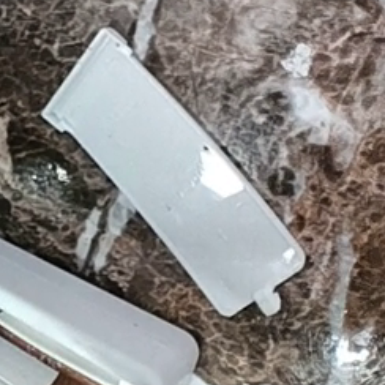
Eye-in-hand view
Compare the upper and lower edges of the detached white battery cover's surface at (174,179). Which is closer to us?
Upper.

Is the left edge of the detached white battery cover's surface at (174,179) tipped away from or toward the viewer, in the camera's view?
Away.

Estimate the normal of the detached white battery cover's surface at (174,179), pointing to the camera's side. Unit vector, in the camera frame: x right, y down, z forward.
x=-0.36, y=0.30, z=-0.88

